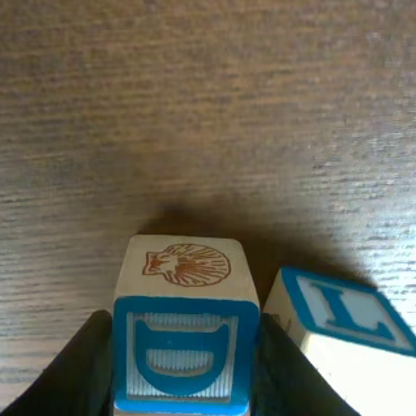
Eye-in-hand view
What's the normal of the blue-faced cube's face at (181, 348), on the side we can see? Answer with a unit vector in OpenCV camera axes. [0.10, 0.22, -0.97]
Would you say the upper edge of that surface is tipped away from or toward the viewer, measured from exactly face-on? Toward the viewer.
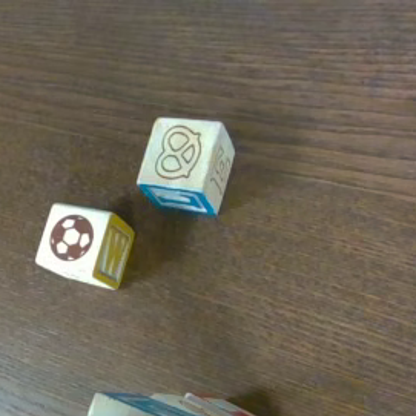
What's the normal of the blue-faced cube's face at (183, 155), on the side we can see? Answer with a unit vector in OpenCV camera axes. [-0.23, -0.33, -0.92]
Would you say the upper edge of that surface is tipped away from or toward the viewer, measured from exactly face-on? Away from the viewer.
